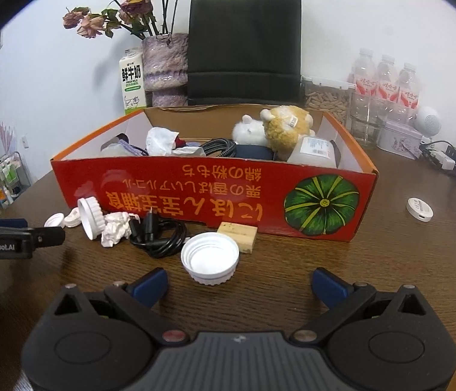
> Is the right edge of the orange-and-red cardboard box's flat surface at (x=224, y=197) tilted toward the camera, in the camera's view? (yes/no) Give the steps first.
Normal (right, down, forward): x=-0.20, y=0.57, z=-0.79
Result: yes
